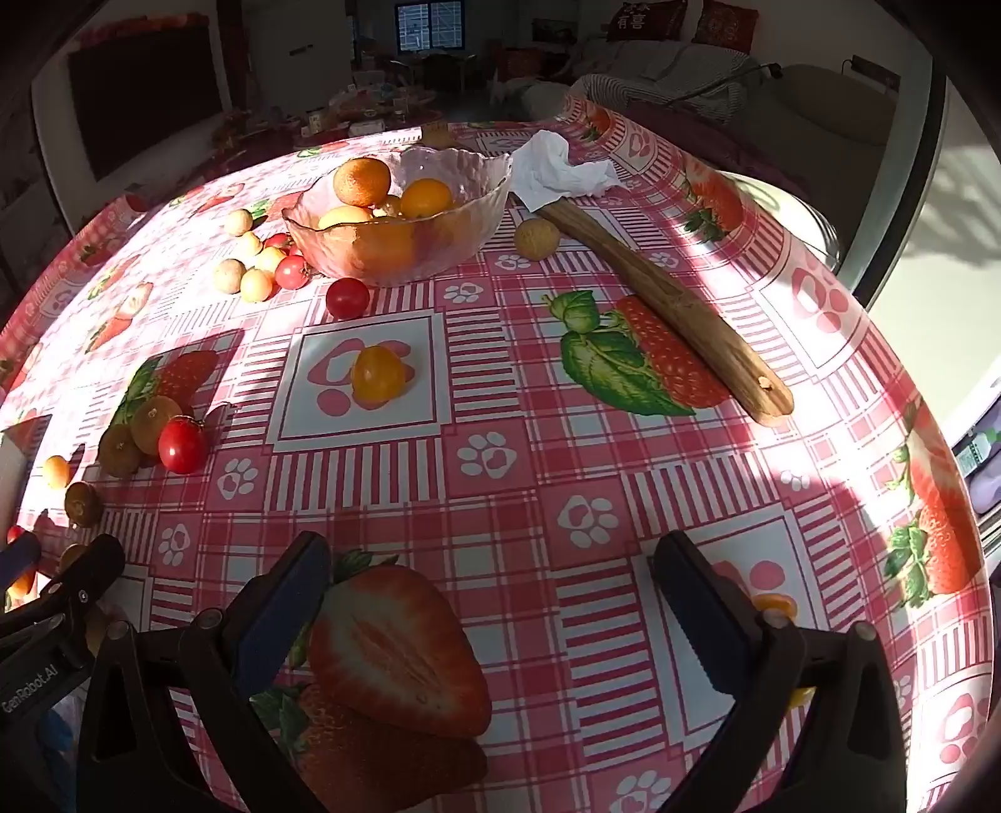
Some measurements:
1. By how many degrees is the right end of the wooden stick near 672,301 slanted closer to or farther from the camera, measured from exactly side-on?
35° closer to the camera
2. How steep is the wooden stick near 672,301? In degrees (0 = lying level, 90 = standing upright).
1°
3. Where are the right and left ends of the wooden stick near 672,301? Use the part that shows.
784,420 and 543,202
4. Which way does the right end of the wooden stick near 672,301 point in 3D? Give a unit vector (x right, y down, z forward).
x=0.43, y=0.72, z=-0.55
